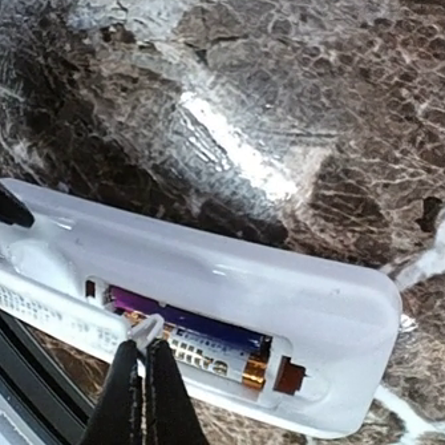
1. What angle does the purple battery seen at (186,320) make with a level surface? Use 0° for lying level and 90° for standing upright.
1°
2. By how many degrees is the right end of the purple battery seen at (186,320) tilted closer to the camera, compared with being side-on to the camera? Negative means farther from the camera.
19
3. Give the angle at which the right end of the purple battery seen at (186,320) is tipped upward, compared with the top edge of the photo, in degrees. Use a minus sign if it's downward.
-18
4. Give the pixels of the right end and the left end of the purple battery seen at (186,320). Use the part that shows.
(265,344) and (108,292)
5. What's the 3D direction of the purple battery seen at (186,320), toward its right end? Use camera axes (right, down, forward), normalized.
x=0.93, y=0.22, z=-0.30
